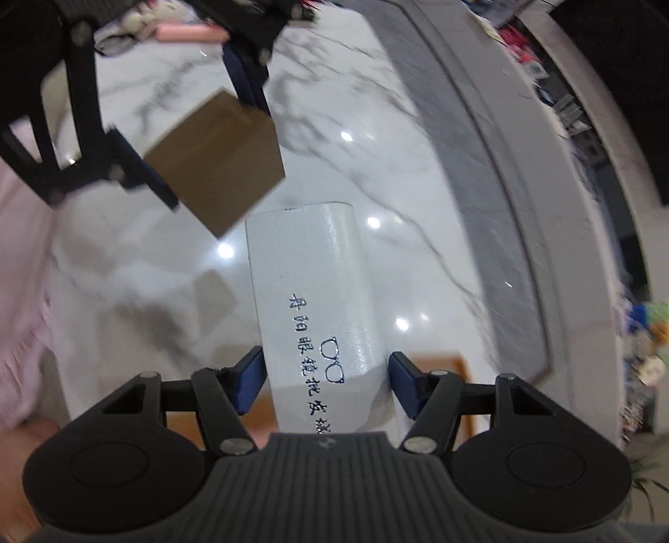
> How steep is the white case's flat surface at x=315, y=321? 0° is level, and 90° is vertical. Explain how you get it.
Normal (right, down, forward): (0.08, -0.16, -0.98)
Up: (0.38, -0.23, -0.89)
Result: 19°
